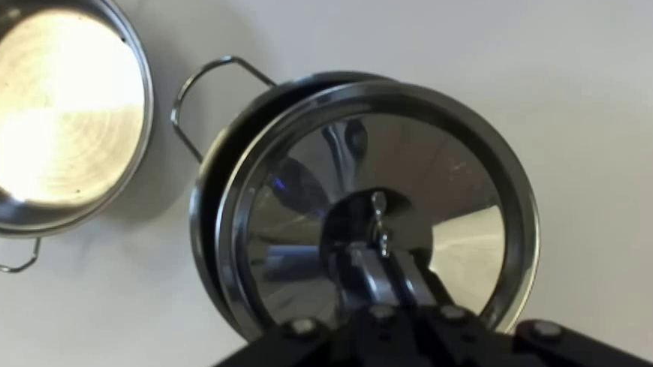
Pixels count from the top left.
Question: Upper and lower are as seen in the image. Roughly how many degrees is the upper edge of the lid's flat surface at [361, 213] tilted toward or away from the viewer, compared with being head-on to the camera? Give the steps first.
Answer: Normal (right, down, forward): x=0.02, y=0.03, z=-1.00
Result: 5° toward the viewer

